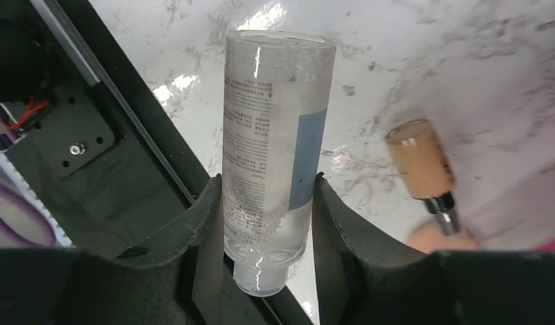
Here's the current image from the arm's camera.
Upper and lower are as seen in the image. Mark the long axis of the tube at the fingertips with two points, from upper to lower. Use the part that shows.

column 282, row 32 and column 261, row 296

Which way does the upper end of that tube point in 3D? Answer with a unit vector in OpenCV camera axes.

[0.08, -0.88, -0.47]

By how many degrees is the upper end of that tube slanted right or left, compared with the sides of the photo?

right by 5°

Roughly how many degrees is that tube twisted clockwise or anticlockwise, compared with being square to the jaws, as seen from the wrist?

clockwise by 5°

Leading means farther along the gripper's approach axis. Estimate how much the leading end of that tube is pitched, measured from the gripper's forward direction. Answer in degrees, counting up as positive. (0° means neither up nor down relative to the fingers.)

65

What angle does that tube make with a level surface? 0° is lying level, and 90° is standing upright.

13°

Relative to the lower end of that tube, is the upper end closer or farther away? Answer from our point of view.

closer

